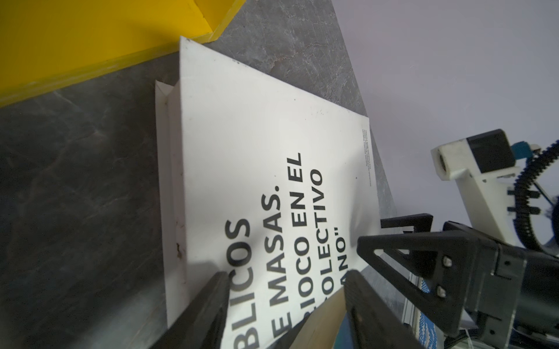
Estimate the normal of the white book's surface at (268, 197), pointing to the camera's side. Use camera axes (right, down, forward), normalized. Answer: [0.68, -0.12, -0.72]
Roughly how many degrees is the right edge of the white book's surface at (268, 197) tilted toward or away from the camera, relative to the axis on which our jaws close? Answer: Away from the camera by 43 degrees
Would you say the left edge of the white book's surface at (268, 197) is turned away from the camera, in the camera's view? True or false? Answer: False
